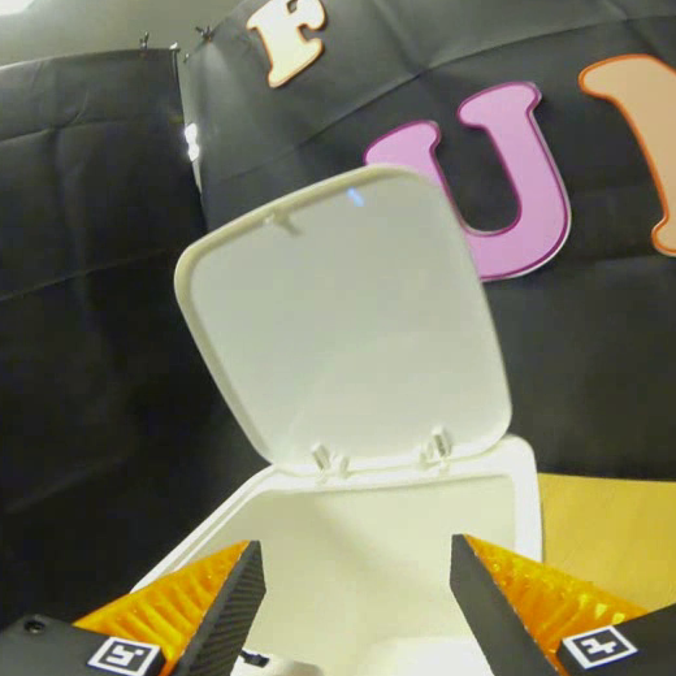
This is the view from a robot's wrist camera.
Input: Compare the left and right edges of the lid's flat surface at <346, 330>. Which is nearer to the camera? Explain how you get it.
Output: Normal (right, down, forward): x=-0.34, y=0.35, z=-0.87
Result: Right.
